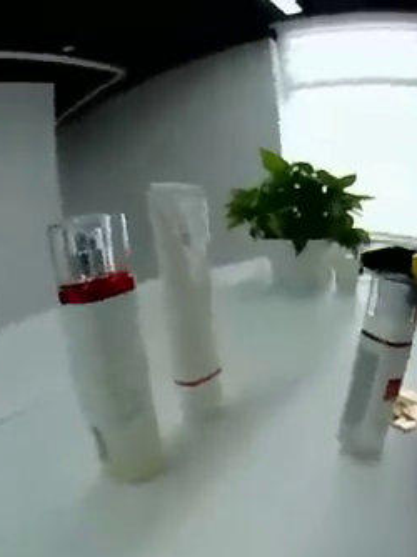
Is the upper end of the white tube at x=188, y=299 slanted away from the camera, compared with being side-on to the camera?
no
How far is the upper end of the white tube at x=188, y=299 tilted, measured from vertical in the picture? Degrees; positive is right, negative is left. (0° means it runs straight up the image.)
-6
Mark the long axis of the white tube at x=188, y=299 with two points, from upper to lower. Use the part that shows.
x=176, y=179 and x=203, y=420
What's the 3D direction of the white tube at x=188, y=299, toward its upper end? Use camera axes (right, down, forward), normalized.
x=-0.10, y=-0.99, z=-0.08
